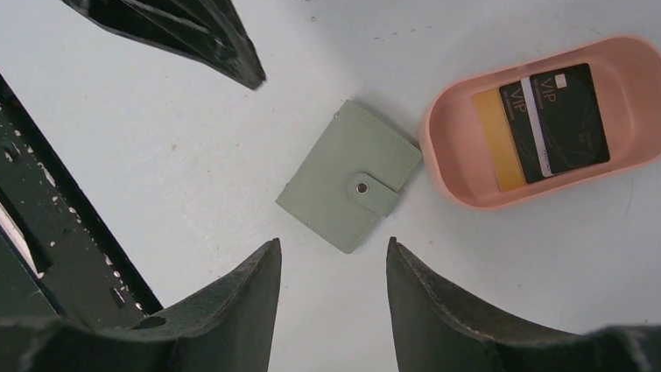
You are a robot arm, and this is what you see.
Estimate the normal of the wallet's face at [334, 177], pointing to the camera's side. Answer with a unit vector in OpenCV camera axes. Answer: (-0.10, 0.00, -0.99)
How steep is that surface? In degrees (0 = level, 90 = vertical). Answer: 6°.
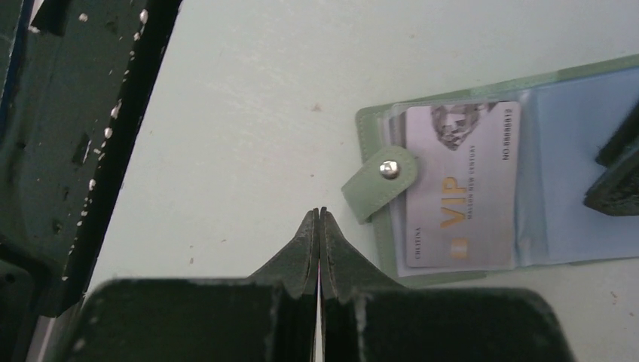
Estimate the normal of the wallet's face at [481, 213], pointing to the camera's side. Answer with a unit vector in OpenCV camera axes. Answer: (-0.01, 0.23, -0.97)
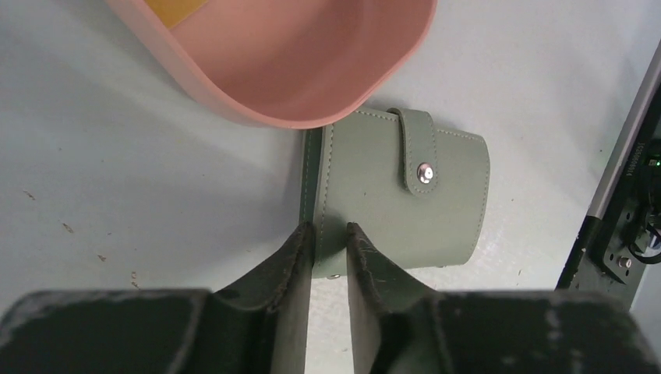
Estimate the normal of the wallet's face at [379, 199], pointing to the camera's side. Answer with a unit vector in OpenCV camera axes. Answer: (0.48, 0.13, -0.87)
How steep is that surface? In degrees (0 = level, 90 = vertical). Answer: 1°.
